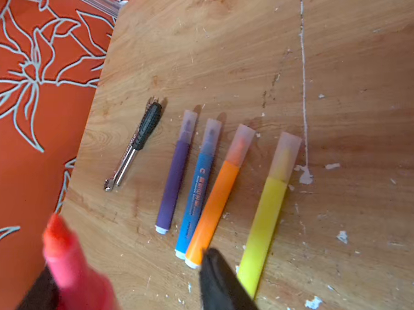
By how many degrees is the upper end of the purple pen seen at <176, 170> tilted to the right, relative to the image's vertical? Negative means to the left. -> 14
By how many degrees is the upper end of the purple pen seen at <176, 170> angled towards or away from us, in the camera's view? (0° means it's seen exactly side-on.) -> Away from us by 2°
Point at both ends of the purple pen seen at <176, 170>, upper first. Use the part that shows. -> <191, 111> and <160, 233>
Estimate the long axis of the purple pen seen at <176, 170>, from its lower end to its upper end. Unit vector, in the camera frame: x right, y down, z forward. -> [0.26, -0.96, 0.11]
